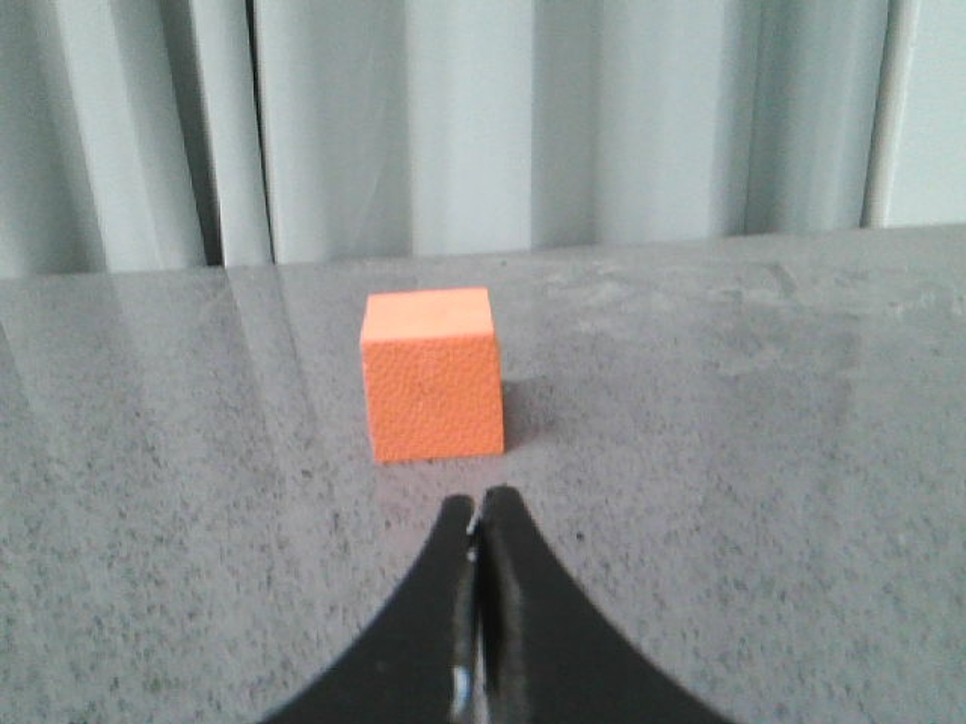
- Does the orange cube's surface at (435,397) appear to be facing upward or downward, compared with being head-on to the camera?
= downward
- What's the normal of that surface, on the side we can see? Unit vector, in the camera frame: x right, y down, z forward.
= x=0.06, y=0.40, z=-0.91
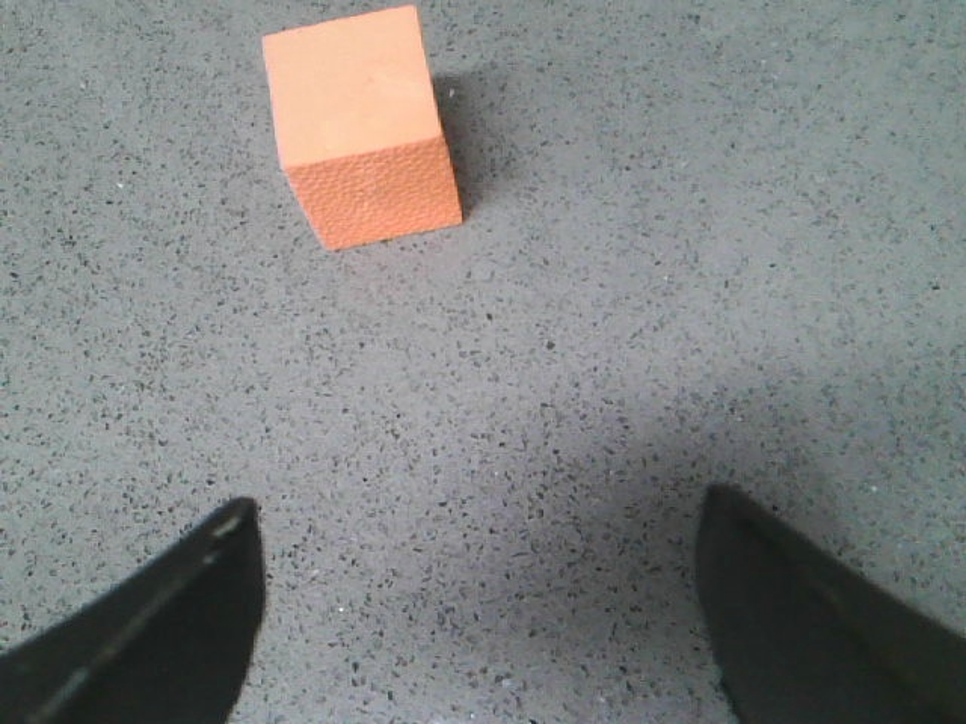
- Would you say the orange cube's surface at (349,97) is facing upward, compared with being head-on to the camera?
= yes
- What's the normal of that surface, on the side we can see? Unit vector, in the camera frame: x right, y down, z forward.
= x=-0.07, y=-0.35, z=-0.93
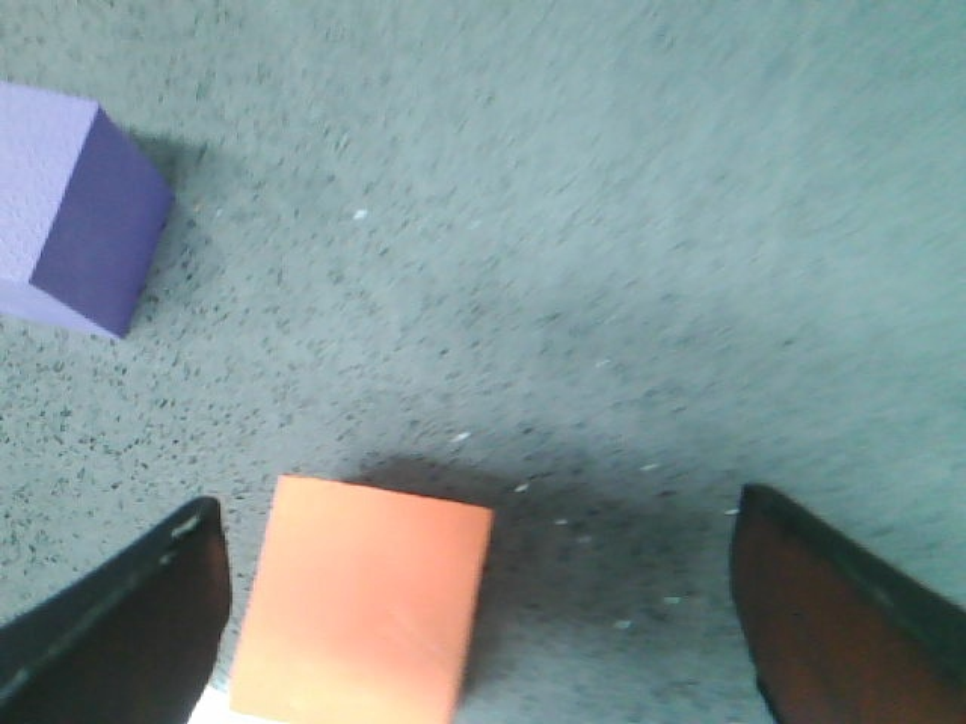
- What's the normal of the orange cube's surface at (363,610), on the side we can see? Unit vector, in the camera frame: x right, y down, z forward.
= x=0.01, y=-0.24, z=-0.97
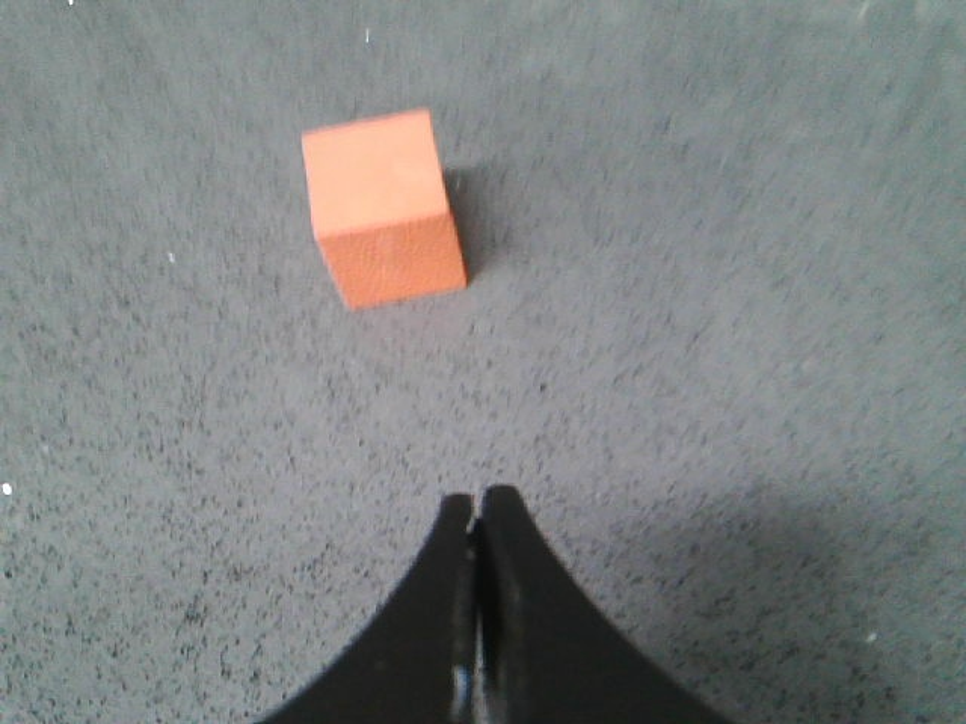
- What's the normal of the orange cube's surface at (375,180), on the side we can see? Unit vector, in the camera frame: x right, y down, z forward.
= x=-0.08, y=-0.48, z=-0.87
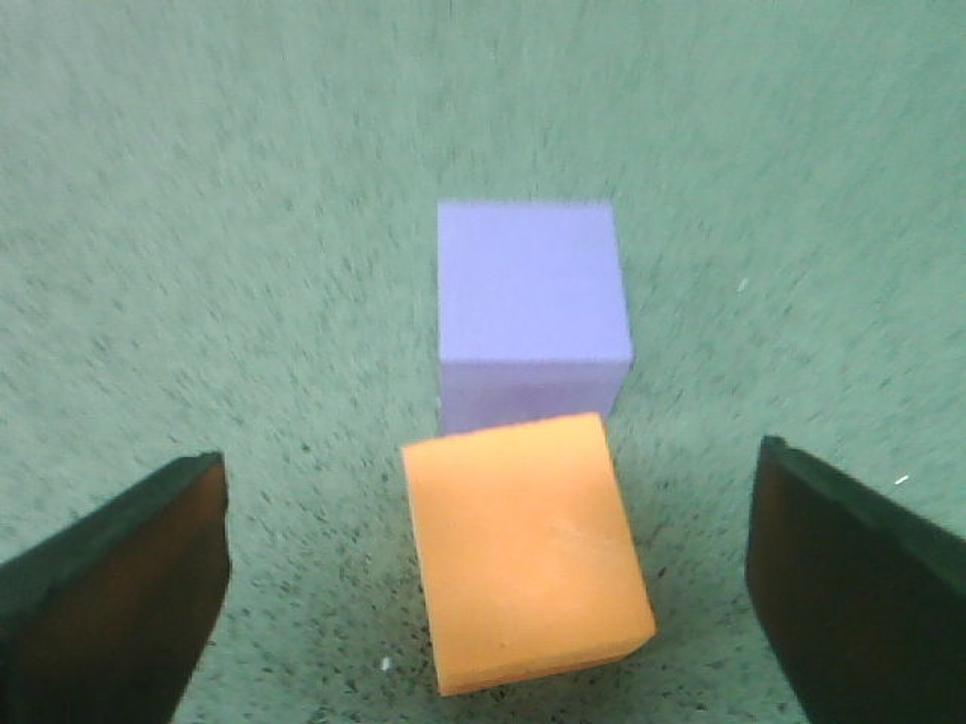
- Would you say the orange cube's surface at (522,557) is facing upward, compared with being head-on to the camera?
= yes
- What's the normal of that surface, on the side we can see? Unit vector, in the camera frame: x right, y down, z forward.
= x=0.03, y=-0.47, z=-0.88
